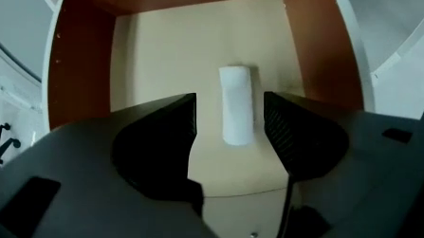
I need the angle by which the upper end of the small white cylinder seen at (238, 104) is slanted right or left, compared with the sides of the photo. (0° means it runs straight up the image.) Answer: Left by 1°
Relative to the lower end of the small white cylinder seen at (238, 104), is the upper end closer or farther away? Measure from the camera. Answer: Closer
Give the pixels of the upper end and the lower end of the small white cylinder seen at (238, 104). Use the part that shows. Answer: (237, 66) and (238, 145)
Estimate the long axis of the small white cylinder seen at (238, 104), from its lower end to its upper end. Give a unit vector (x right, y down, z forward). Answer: x=-0.03, y=-0.93, z=-0.36
